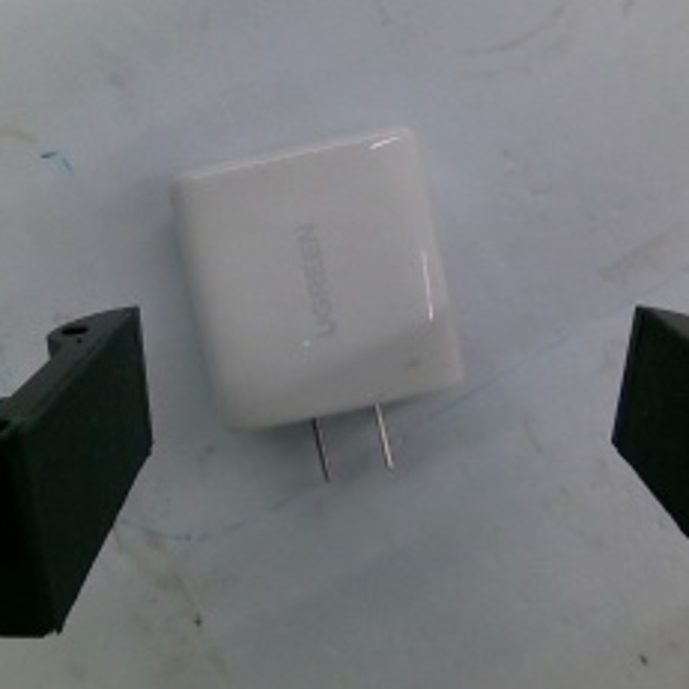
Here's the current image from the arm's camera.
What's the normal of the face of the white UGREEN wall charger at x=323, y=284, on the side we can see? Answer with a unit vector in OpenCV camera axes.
(0.03, 0.06, -1.00)
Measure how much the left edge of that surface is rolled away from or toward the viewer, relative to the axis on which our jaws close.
0°
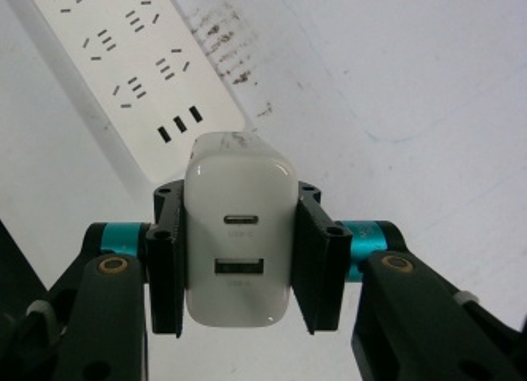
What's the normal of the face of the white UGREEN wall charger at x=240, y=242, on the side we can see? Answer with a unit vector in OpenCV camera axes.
(0.16, 0.27, -0.95)
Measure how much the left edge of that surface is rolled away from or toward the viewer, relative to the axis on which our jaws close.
1° away
